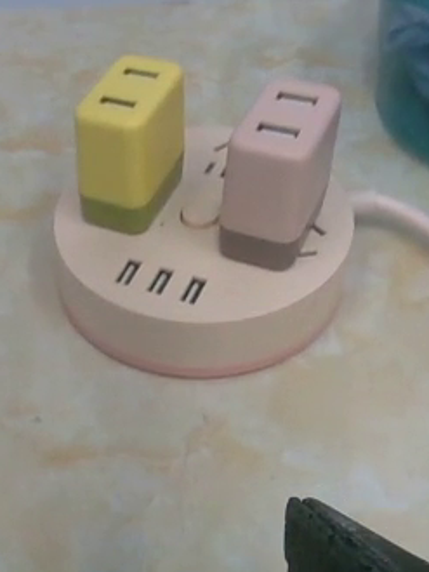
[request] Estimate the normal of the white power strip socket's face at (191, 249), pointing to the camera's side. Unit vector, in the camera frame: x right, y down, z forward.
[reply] x=0.05, y=-0.69, z=-0.72
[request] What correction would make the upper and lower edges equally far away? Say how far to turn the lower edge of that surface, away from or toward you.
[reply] Turn it 46° away from me.
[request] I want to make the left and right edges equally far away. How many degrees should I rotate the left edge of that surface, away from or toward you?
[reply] Turn it 2° away from me.
